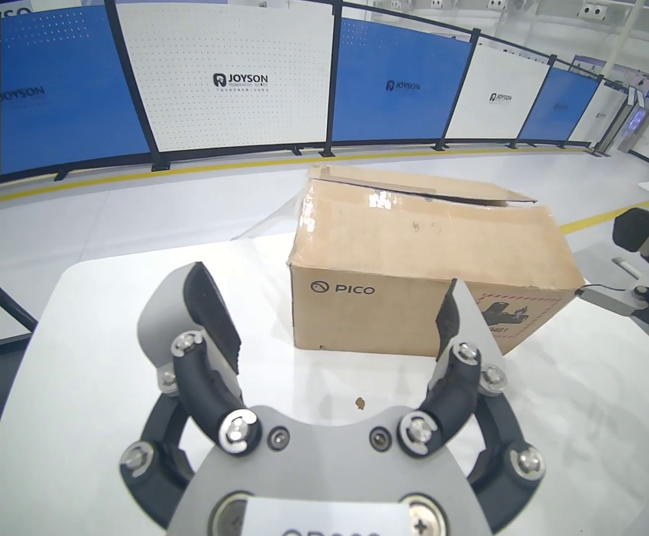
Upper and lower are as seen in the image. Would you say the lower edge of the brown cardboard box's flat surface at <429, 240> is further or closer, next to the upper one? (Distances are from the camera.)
closer
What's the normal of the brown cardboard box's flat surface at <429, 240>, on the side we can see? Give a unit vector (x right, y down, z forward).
(0.06, -0.54, -0.84)
